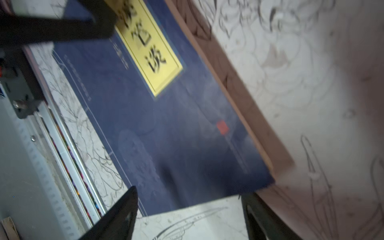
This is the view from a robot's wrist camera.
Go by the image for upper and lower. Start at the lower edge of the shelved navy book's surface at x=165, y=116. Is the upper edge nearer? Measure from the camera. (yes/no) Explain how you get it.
Normal (right, down, forward): (-0.42, 0.22, -0.88)
Result: yes
